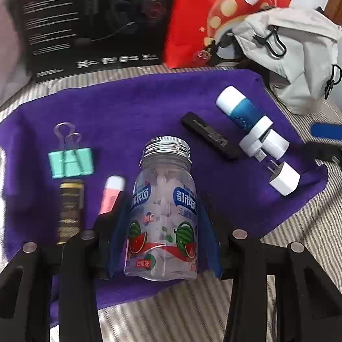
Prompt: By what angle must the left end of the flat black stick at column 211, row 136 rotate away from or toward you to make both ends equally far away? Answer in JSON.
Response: {"turn": "toward", "degrees": 7}

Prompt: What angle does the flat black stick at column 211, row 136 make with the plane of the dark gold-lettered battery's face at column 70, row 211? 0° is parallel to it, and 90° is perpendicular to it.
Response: 1°

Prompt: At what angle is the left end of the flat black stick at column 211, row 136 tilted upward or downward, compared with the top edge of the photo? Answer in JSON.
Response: {"direction": "up", "degrees": 38}

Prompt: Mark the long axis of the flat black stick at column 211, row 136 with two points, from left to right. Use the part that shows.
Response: column 183, row 115 and column 238, row 159

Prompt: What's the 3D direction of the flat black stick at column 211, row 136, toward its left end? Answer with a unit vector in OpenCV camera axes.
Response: (-0.74, -0.65, 0.16)

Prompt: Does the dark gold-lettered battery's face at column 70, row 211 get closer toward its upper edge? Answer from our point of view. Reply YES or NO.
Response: NO

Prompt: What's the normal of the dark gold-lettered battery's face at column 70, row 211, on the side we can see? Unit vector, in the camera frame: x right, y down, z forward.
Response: (0.20, -0.44, -0.88)

